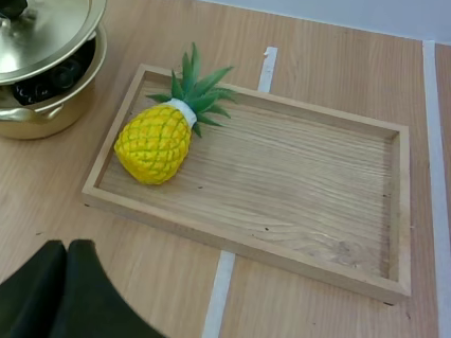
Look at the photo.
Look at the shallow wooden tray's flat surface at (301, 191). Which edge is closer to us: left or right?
the left edge
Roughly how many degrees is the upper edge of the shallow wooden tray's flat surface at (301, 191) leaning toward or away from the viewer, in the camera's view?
28° away from the viewer
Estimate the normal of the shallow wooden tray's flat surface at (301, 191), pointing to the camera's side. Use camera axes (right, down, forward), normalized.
x=0.16, y=-0.49, z=-0.86
